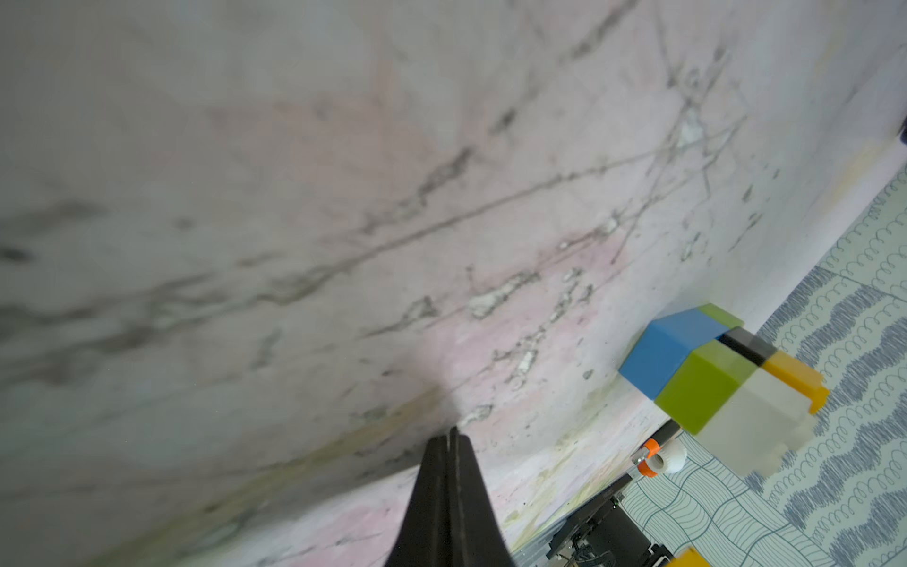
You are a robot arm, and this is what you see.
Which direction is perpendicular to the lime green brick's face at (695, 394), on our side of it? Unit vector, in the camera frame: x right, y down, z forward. (-0.82, 0.07, -0.57)
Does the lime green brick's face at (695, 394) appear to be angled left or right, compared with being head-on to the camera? left
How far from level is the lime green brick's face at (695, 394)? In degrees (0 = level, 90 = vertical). 88 degrees
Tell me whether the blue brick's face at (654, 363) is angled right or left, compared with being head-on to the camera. left
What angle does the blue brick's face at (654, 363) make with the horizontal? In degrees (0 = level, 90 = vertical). 86 degrees
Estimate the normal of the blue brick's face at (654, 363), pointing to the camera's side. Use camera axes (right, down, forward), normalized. (-0.84, 0.07, -0.54)
